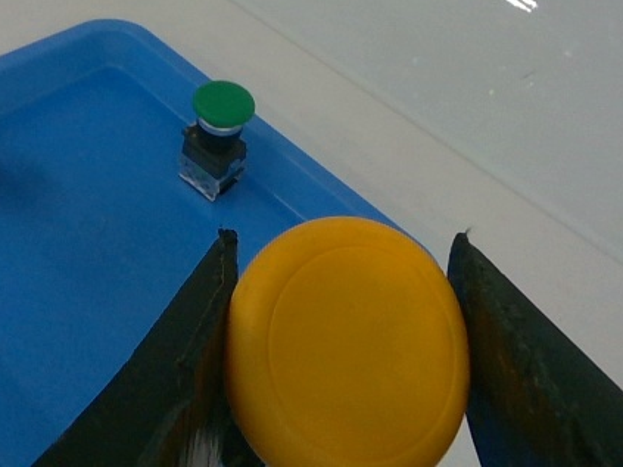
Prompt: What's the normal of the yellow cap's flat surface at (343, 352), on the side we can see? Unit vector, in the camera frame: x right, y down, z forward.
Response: x=0.22, y=-0.31, z=-0.93

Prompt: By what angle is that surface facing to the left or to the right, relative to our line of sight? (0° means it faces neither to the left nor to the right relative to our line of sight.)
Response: 15° right.

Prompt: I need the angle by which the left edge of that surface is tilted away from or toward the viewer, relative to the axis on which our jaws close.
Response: 10° toward.

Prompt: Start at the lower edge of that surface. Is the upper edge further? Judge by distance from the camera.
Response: Yep.

